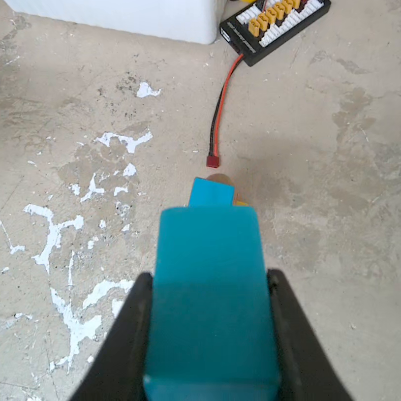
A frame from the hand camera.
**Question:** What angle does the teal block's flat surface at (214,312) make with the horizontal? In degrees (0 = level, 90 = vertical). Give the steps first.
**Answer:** Normal (right, down, forward): x=-0.02, y=-0.63, z=-0.78
Up: x=-0.08, y=-0.20, z=-0.98
Result: 28 degrees

